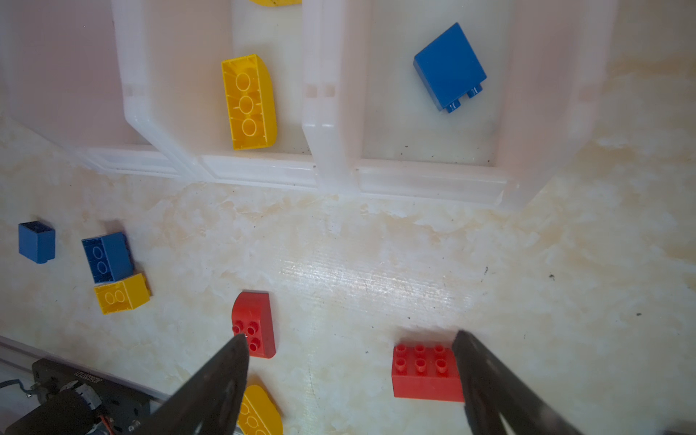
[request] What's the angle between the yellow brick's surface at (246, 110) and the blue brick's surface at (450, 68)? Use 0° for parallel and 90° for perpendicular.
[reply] 3°
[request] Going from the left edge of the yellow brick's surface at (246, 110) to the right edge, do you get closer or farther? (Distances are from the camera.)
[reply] Closer
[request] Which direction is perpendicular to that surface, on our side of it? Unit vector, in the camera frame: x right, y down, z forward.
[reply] (-0.15, 0.18, -0.97)
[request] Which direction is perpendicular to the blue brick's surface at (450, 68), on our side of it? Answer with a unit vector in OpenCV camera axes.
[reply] (-0.19, 0.22, -0.96)
